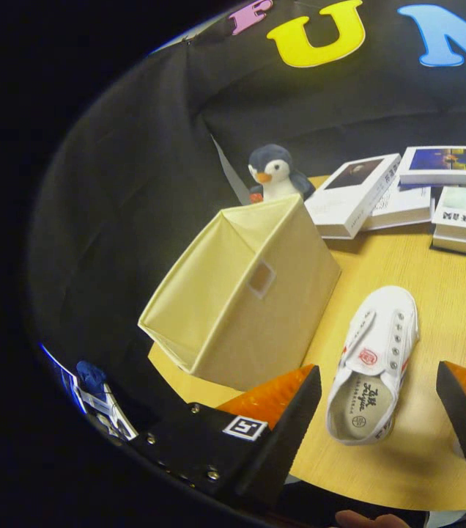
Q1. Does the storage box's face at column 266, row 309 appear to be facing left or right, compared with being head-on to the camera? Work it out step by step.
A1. Normal (right, down, forward): [0.63, 0.10, -0.77]
Result: right

